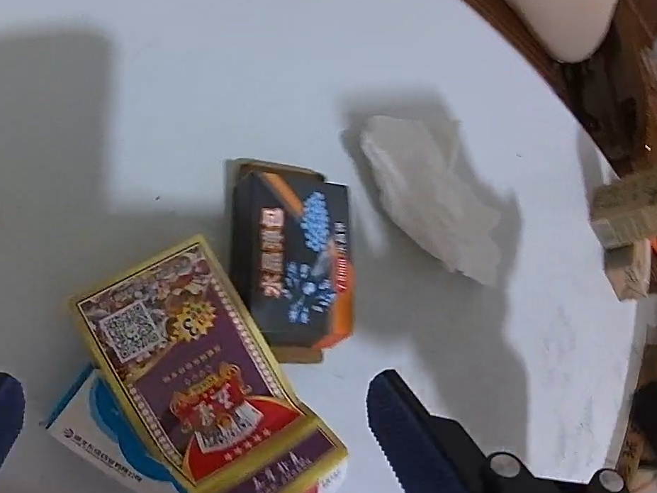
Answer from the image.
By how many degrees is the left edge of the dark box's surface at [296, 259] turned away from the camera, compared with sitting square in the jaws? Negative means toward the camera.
-11
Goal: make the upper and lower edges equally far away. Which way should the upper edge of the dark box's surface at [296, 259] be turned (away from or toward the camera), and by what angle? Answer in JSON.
{"turn": "toward", "degrees": 10}
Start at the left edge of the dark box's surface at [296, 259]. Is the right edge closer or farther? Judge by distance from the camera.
Farther
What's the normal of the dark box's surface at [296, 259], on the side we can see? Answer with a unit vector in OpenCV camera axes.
(0.48, -0.19, -0.86)
